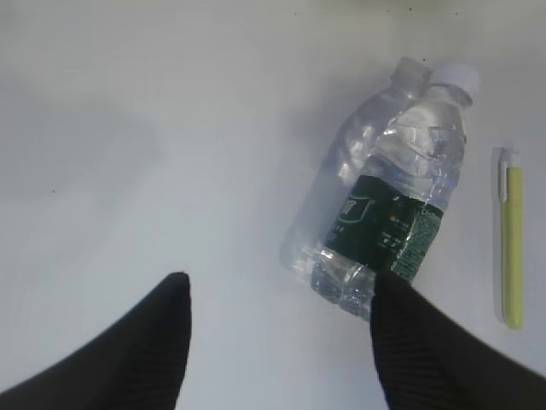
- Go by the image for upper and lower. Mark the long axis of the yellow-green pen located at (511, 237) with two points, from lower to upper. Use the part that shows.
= (513, 328) and (510, 149)
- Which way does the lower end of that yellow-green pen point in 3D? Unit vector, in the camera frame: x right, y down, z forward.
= (0.00, 1.00, -0.01)
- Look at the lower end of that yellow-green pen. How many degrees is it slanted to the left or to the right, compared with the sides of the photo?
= To the right by 1°.
